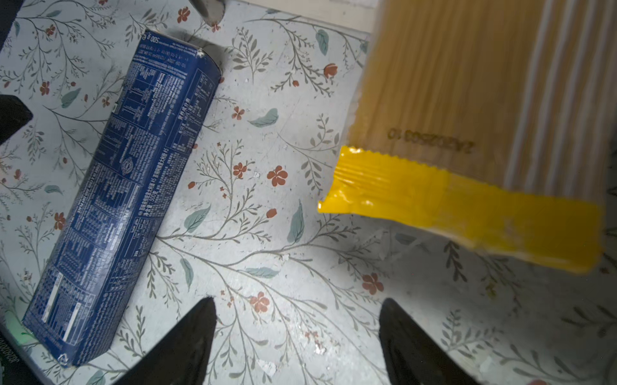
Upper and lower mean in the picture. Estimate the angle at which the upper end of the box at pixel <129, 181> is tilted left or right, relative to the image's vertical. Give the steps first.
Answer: Ends: upper <189, 40>; lower <51, 367>
Result: right by 23°
